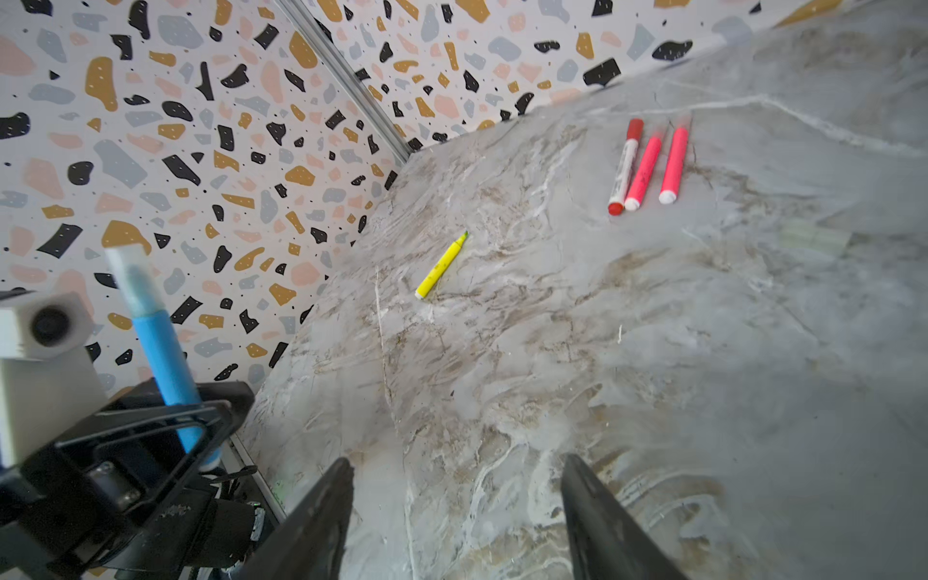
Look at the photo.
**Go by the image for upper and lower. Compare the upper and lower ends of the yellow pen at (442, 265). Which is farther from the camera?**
Upper.

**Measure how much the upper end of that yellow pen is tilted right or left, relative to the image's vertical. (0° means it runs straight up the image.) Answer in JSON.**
{"direction": "right", "degrees": 38}

